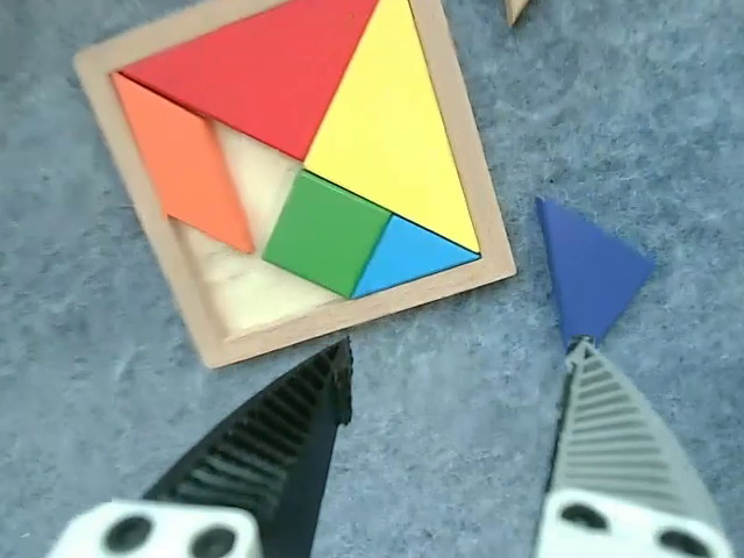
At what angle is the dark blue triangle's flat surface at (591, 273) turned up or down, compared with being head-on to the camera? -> 14° down
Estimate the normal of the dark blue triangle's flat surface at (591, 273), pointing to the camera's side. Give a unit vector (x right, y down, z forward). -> [-0.08, 0.24, -0.97]
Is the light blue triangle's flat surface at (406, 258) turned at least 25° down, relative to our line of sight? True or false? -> false
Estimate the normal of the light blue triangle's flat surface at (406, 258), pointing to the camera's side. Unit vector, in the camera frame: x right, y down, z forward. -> [-0.05, 0.28, -0.96]
